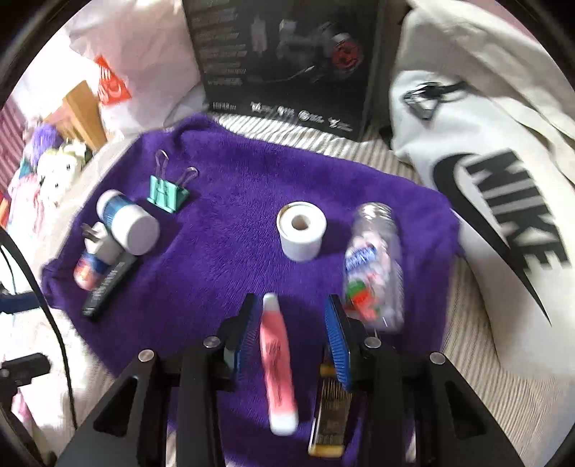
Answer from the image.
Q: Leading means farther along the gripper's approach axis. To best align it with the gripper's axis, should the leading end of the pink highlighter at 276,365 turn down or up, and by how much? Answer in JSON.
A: {"turn": "down", "degrees": 48}
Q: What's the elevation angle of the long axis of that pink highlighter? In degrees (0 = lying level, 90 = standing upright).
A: 1°.
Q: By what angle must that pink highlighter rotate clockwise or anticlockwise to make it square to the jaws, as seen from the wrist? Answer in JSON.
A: {"turn": "clockwise", "degrees": 9}
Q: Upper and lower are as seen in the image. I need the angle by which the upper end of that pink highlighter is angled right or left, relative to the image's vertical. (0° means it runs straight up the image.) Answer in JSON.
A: {"direction": "left", "degrees": 7}
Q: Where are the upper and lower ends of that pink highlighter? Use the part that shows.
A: 269,293 and 286,435
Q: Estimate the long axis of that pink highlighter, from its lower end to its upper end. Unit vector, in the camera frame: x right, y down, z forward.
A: (-0.11, -0.86, 0.50)
